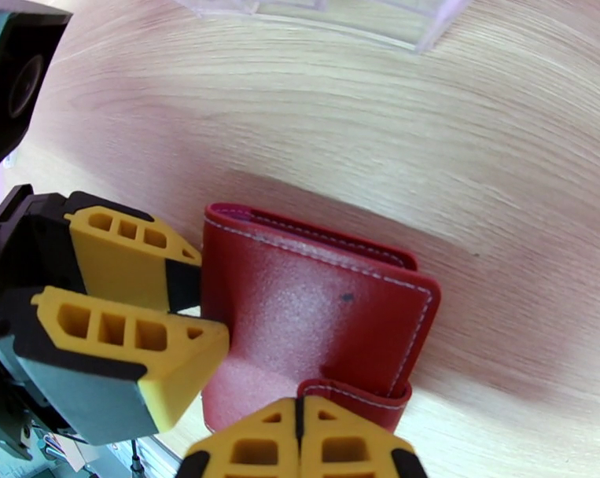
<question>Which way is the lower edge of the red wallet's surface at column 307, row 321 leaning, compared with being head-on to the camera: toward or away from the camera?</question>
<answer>away</answer>
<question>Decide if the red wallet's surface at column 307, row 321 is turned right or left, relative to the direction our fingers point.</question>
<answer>left</answer>
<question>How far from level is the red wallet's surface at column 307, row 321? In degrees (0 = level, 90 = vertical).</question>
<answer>4°</answer>
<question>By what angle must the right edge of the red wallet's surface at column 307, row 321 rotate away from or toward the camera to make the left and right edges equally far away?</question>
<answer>turn it 26° away from the camera</answer>
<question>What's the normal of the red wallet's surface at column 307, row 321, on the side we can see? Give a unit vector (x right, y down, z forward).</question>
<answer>(-0.42, 0.23, -0.88)</answer>
